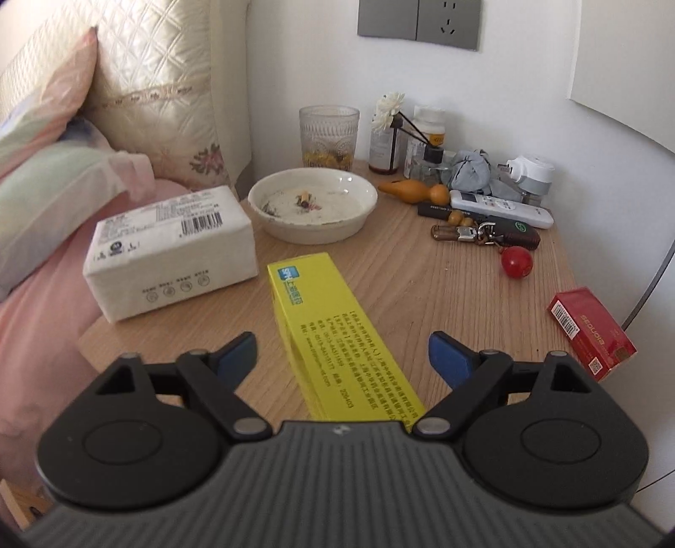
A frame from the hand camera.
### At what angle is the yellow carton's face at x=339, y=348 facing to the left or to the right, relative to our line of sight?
left by 2°

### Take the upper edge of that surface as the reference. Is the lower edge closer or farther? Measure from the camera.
closer

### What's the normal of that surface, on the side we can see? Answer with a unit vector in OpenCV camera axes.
[-0.03, -0.74, -0.67]

